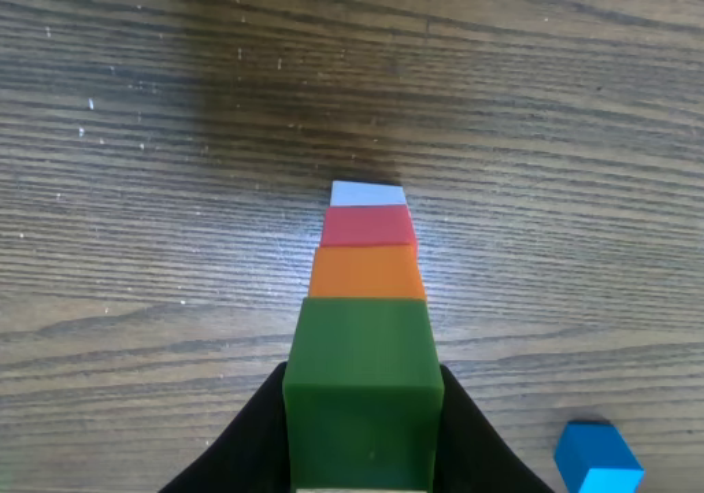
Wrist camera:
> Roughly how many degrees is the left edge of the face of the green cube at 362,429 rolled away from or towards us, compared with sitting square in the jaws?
away by 1°
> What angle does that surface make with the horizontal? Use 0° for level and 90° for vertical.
15°
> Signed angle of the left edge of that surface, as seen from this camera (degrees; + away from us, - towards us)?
2
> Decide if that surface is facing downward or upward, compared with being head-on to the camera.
down
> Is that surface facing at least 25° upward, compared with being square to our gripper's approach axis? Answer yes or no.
no
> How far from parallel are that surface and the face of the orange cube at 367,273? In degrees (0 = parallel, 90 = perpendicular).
69°
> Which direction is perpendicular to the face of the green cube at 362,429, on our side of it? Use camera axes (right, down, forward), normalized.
x=-0.05, y=0.19, z=-0.98
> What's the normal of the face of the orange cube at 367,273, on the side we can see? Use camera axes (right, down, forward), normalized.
x=-0.01, y=-0.85, z=-0.53
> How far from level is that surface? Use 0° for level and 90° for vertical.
83°
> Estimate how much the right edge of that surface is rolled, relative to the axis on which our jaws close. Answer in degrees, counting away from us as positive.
-1
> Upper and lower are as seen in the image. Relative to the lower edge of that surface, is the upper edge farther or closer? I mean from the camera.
farther
